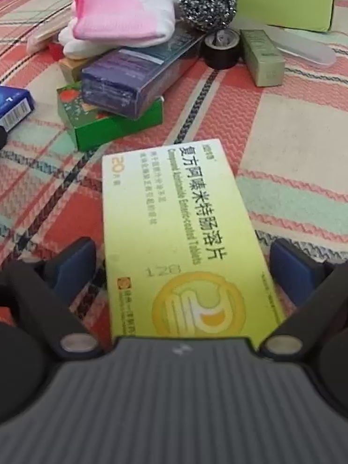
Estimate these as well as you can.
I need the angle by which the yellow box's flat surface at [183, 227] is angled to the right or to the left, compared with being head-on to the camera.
Left by 3°
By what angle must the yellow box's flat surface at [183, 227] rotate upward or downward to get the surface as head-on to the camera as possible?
Turn it down by 34°
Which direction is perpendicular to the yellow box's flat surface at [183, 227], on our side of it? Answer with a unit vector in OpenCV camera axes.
(-0.06, -0.55, -0.83)
